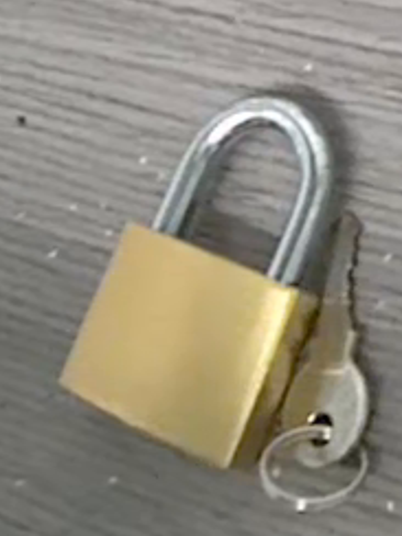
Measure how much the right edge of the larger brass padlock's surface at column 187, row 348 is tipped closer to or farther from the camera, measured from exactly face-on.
Closer by 36 degrees
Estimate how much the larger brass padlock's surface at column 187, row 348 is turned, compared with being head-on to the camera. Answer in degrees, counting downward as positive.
-10
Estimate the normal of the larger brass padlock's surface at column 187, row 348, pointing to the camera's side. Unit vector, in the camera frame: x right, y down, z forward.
x=-0.57, y=-0.19, z=-0.80
